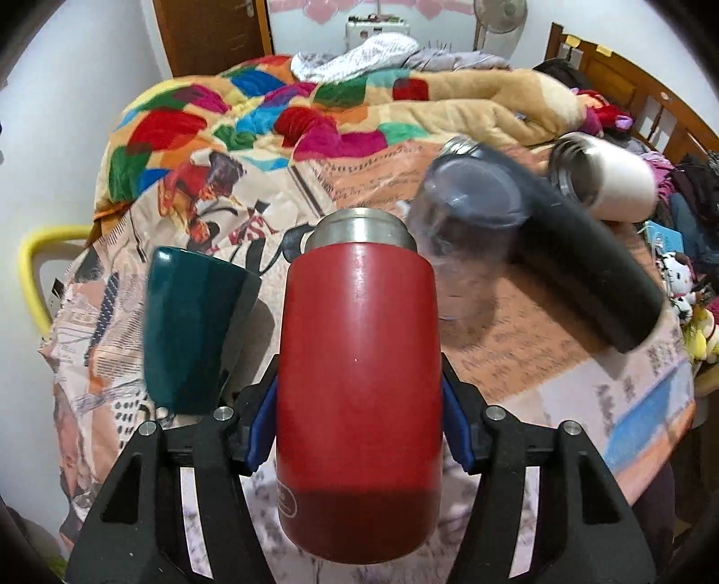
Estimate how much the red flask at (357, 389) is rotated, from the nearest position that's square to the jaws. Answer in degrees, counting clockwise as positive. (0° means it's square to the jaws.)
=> 1
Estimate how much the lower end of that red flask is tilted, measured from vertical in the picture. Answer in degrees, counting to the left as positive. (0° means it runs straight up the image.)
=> 1
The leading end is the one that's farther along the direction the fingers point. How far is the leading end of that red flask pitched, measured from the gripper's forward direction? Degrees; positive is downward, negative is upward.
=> -53
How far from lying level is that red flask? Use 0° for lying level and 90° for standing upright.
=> 6 degrees
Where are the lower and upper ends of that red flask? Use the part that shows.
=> (354, 563) and (361, 209)
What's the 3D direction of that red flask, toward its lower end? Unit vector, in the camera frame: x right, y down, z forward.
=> (-0.02, 0.93, -0.36)
